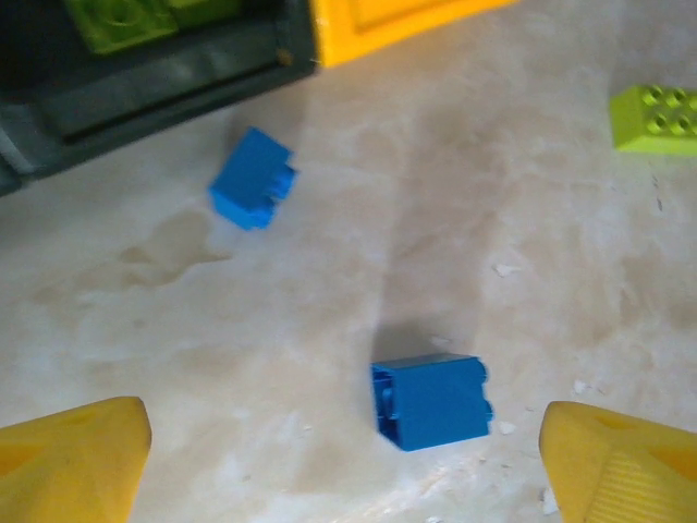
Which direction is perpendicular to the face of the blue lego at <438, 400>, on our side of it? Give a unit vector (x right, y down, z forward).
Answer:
(0.22, -0.16, -0.96)
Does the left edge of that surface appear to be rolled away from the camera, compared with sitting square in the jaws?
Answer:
no
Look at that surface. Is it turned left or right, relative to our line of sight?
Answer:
right
